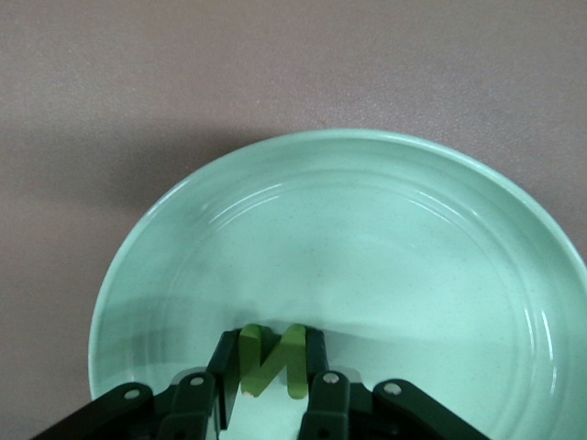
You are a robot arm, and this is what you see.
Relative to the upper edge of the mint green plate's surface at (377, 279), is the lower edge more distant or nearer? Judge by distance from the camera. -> More distant
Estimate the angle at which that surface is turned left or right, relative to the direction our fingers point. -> Left by 4°
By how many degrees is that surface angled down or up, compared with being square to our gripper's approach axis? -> Down by 4°
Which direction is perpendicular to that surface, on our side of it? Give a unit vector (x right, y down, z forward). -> x=-0.07, y=0.18, z=-0.98
